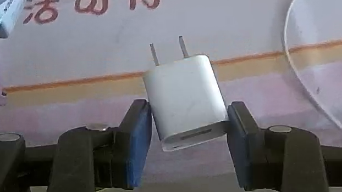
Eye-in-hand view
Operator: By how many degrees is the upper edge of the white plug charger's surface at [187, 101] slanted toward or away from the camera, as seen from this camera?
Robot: 19 degrees away
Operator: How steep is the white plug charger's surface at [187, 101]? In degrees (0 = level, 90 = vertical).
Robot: 3 degrees
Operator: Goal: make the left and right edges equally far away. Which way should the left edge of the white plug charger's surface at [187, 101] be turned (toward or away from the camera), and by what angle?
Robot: turn it 3 degrees toward the camera
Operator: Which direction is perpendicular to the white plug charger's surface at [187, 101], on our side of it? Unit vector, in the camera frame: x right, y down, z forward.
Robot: x=-0.09, y=-0.34, z=-0.94
